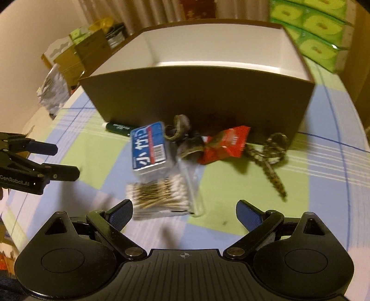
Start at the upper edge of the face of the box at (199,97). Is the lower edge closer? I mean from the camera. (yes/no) no
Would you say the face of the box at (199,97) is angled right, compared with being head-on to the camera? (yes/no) no
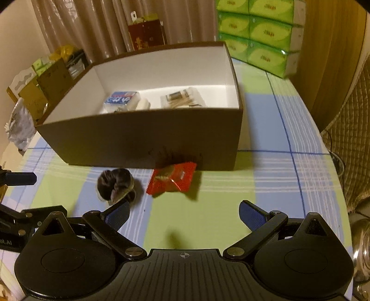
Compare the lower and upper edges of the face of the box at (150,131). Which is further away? lower
